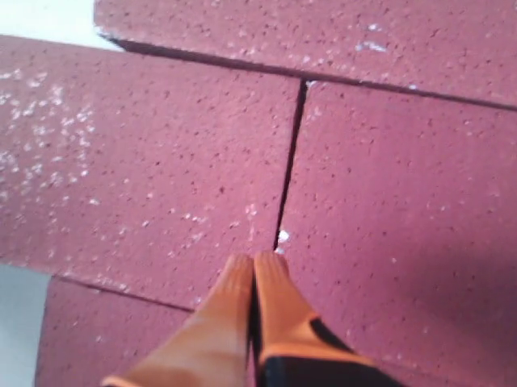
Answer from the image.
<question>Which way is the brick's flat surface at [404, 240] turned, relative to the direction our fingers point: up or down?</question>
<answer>Up</answer>
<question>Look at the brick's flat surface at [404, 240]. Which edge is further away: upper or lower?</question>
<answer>Lower</answer>
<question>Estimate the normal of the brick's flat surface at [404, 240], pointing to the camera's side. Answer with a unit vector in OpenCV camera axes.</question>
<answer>(-0.16, 0.09, -0.98)</answer>
